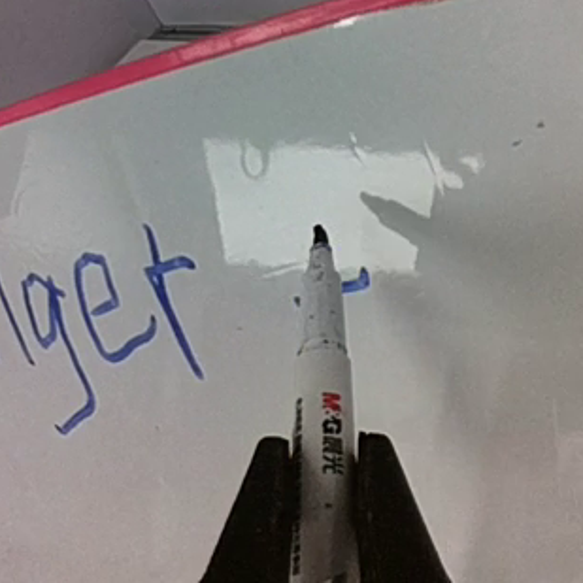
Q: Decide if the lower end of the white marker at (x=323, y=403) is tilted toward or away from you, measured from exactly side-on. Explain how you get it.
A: Ends: lower (x=323, y=582); upper (x=322, y=225)
Axis, upper to lower (right, down, forward): x=-0.04, y=0.59, z=-0.81
Result: Toward
